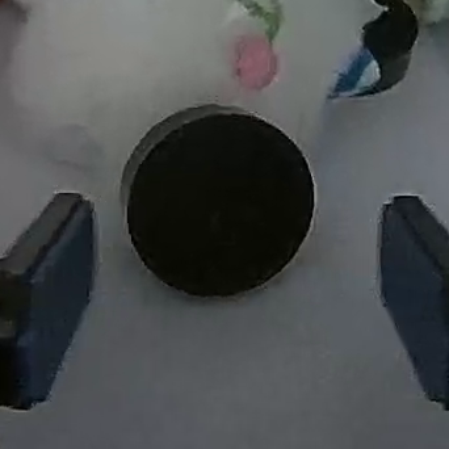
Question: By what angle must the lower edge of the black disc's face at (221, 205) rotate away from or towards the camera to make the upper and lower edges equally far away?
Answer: Turn it towards the camera by 19 deg.

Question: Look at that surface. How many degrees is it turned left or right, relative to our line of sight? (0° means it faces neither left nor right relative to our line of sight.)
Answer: Right by 14 deg.

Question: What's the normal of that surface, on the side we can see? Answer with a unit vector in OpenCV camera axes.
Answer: x=0.24, y=0.33, z=-0.91

